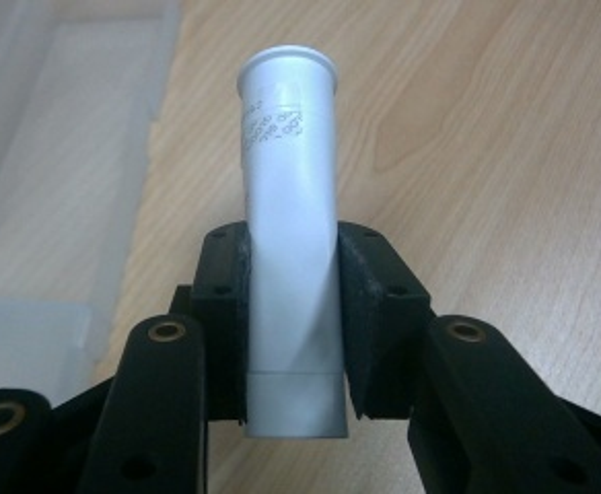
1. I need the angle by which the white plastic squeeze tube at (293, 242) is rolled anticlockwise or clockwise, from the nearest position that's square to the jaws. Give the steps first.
Ends: upper (291, 45); lower (294, 437)
Axis, lower to upper (right, down, forward): x=-0.01, y=-0.95, z=0.30
Fingers: x=-0.11, y=-0.30, z=0.95
Result: 2 deg clockwise
